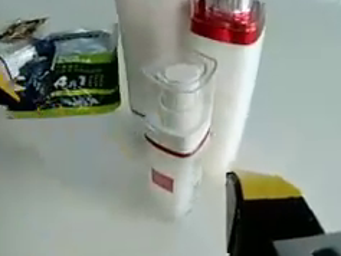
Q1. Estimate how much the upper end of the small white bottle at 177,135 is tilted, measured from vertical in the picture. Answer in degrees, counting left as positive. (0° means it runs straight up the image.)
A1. -5

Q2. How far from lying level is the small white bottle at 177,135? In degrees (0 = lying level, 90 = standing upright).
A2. 81 degrees.

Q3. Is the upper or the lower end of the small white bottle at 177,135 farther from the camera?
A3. Lower.

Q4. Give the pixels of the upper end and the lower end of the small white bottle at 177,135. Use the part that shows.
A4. 183,53 and 167,217

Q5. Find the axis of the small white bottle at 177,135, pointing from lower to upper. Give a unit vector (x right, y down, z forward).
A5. (0.04, -0.76, -0.65)

